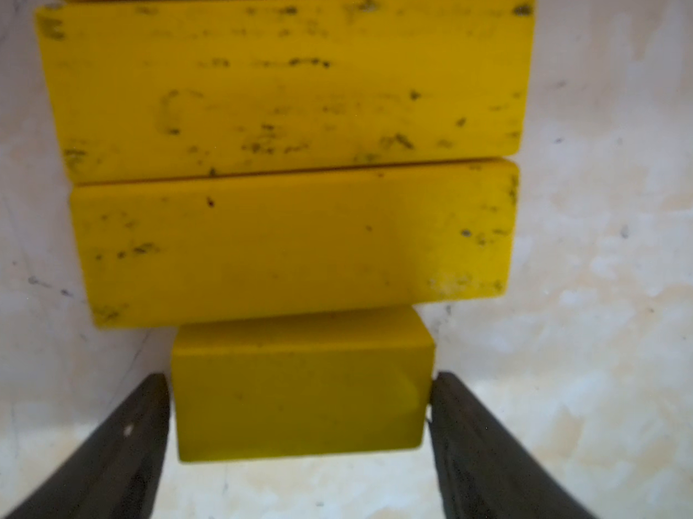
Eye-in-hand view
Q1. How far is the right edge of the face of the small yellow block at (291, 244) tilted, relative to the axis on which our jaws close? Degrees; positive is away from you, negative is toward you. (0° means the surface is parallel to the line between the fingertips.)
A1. 5

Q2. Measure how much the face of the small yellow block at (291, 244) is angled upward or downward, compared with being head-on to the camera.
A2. 23° down

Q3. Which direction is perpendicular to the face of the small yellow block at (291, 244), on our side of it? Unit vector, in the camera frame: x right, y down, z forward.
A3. x=0.21, y=0.43, z=-0.88

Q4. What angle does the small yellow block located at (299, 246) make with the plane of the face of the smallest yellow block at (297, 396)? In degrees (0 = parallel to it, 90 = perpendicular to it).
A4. 1°

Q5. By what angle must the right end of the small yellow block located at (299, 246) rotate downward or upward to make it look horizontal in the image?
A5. turn it 6° down

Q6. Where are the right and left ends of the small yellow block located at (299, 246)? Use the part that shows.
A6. (526, 221) and (71, 272)

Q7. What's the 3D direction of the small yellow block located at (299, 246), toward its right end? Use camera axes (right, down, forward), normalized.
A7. x=0.98, y=-0.12, z=0.18

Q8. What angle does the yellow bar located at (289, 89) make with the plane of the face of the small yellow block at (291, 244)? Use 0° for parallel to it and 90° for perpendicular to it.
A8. 0°

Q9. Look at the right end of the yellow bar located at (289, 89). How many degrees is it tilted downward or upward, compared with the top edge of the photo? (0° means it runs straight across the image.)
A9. 2° up

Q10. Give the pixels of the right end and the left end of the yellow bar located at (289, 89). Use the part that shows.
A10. (527, 83) and (49, 96)

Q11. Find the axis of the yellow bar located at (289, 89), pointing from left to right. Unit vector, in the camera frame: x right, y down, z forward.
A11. x=0.98, y=-0.07, z=0.19

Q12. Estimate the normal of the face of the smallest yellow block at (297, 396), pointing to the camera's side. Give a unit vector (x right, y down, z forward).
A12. x=0.20, y=0.42, z=-0.89

